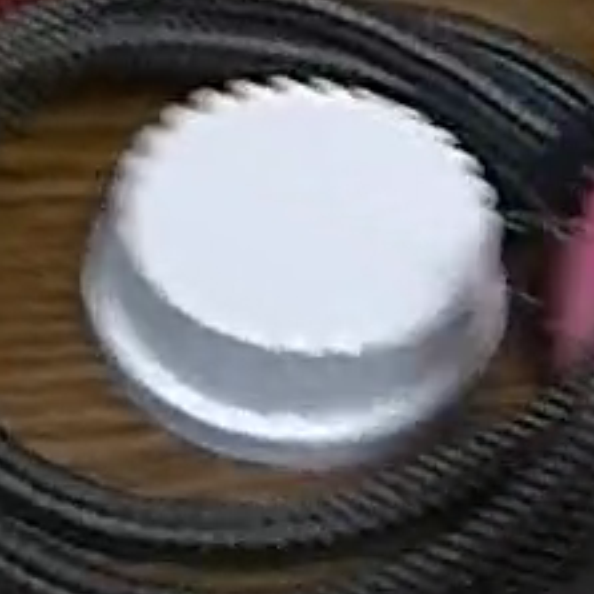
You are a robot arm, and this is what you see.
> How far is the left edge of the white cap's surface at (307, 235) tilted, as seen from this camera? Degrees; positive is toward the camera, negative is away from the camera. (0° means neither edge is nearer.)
7
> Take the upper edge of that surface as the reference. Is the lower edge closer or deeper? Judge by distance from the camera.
closer
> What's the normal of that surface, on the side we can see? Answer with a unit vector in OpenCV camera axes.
[0.09, -0.64, -0.76]
